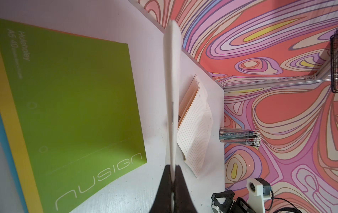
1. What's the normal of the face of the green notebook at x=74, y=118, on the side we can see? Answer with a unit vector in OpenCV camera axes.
[0.76, -0.03, -0.65]
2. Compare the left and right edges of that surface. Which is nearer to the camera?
left
